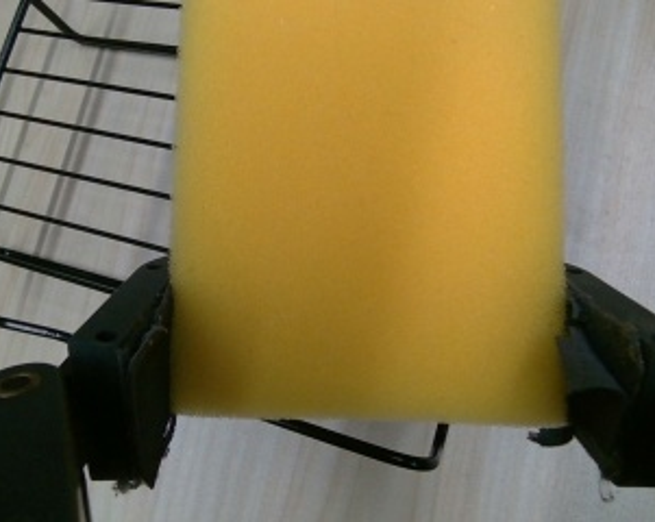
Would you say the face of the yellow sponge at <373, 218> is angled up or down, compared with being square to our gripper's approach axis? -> Up
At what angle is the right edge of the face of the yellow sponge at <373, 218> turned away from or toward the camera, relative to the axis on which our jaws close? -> Toward the camera by 2 degrees
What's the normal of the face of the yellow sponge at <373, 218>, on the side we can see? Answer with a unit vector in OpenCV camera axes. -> (-0.02, -0.05, -1.00)
